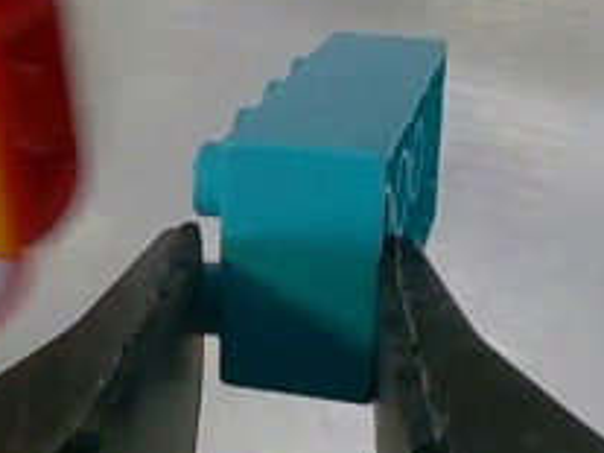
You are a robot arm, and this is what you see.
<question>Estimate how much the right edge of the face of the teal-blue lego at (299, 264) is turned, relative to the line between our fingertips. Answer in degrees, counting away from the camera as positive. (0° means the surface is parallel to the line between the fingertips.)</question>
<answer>-9</answer>
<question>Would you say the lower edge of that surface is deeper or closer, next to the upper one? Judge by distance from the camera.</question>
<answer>Deeper.</answer>
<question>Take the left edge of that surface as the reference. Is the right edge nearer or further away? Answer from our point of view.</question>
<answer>Nearer.</answer>
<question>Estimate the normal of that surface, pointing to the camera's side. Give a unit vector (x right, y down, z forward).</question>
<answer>(-0.19, 0.33, -0.92)</answer>
